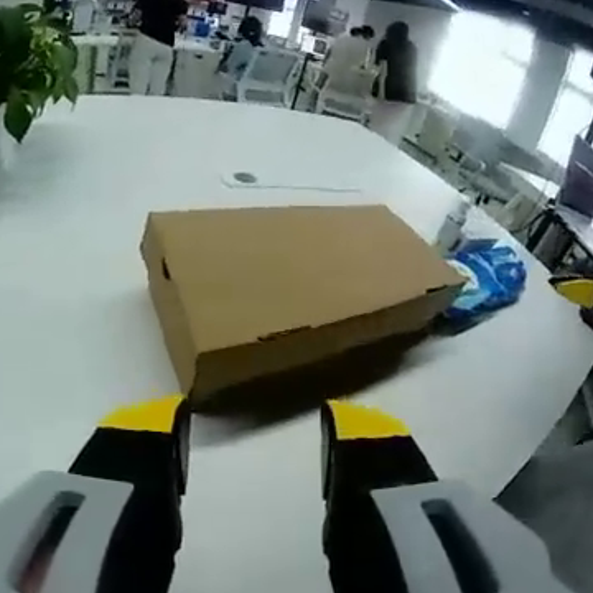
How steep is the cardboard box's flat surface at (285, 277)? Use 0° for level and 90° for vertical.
1°
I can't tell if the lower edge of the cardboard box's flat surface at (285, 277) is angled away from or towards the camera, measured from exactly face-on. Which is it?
towards the camera
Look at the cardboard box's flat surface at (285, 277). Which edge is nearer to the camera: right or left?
the left edge
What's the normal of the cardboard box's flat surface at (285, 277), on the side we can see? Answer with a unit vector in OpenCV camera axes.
x=0.28, y=-0.69, z=-0.67
